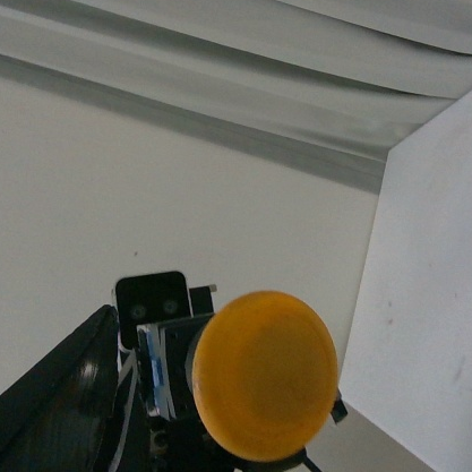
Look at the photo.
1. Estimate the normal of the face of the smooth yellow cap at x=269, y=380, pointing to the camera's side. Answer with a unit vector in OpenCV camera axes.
(0.20, -0.15, -0.97)
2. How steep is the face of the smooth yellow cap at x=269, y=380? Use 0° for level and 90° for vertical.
84°
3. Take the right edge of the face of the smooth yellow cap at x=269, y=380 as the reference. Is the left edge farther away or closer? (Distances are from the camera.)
closer
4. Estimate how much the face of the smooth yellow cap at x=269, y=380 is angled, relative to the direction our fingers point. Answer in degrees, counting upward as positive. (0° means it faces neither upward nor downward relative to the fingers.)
43
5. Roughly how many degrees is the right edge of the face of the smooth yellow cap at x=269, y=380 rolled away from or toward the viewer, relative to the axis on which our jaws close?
away by 12°
